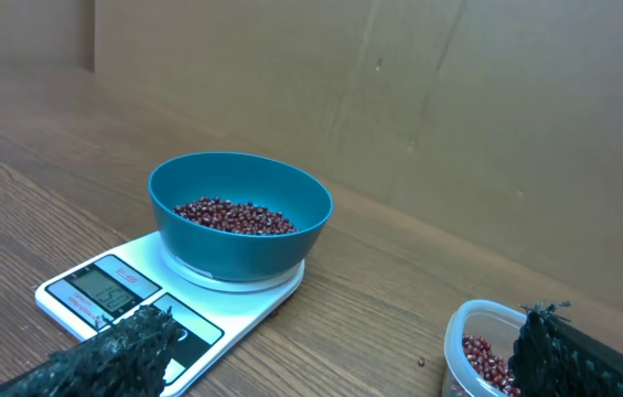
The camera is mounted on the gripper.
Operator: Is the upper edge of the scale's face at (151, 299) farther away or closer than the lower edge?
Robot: Farther away.
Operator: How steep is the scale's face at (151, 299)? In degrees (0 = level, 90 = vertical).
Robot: 6 degrees.
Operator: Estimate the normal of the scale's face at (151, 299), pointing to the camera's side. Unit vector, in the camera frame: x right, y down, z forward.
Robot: [0.16, -0.84, -0.52]
